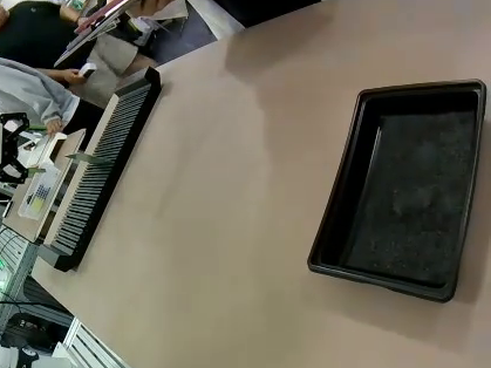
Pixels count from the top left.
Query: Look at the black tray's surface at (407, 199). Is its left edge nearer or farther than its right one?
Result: farther
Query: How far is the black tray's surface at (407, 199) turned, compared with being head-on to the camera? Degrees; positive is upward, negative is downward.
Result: 32
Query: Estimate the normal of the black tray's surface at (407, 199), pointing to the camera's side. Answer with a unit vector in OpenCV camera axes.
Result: x=-0.68, y=-0.47, z=-0.56
